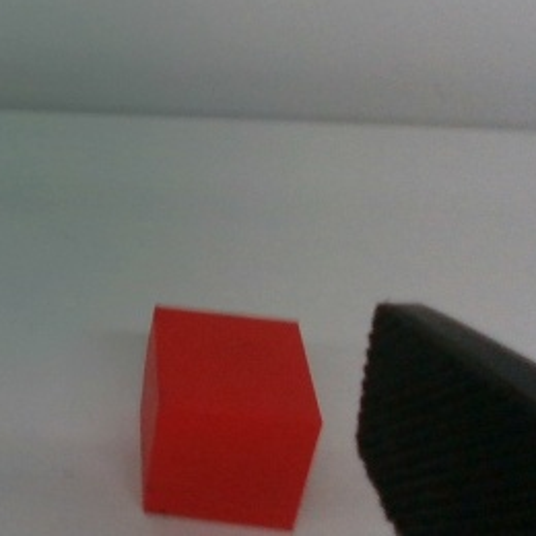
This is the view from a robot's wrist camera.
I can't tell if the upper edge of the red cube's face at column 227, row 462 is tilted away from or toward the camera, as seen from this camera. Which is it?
Toward
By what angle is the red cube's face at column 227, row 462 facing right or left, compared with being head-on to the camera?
Right by 5 degrees
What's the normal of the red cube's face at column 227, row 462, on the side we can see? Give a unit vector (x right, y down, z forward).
(0.11, 0.63, -0.77)
